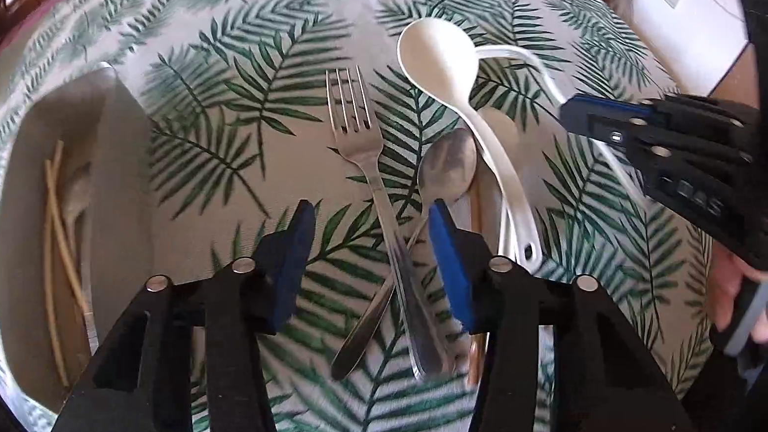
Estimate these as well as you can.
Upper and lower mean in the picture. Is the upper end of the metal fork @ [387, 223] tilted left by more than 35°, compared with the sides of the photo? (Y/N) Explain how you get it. Ends: upper [338, 67]; lower [437, 375]
Result: N
